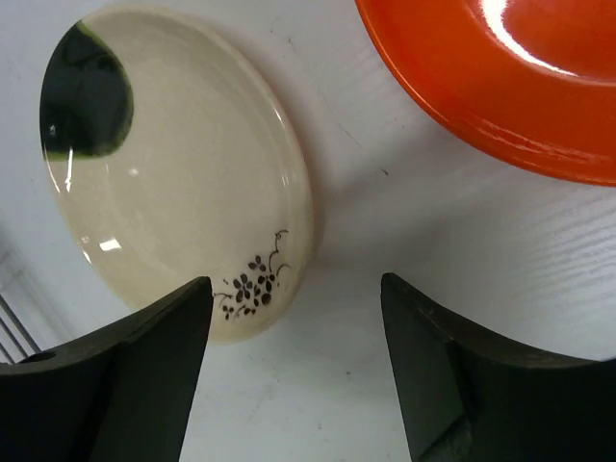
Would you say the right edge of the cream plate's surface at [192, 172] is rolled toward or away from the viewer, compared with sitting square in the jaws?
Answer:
toward the viewer
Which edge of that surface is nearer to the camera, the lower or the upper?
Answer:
the upper edge
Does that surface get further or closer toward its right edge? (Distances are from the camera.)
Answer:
closer
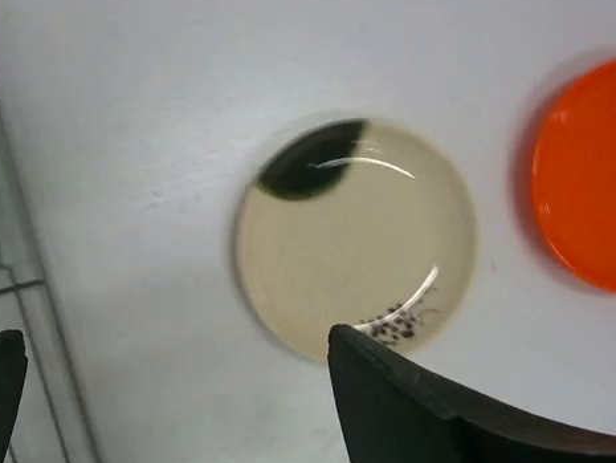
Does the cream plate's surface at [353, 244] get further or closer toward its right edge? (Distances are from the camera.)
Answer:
further
